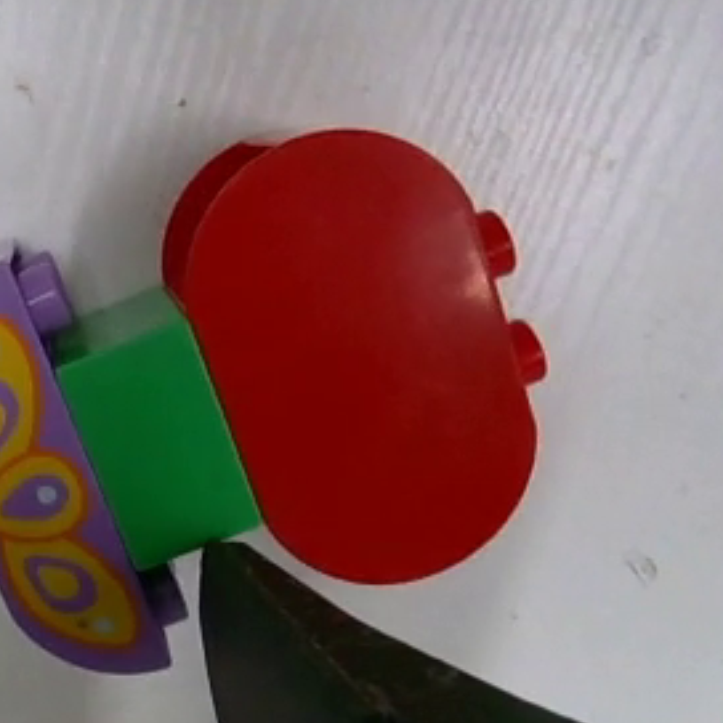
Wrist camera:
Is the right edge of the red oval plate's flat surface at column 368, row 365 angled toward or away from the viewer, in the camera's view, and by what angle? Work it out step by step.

Normal (right, down, forward): [0.30, 0.22, -0.93]
Result: away from the viewer by 18 degrees

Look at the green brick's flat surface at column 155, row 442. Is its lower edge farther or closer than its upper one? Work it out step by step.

Normal (right, down, forward): [0.27, 0.20, -0.94]
Result: farther

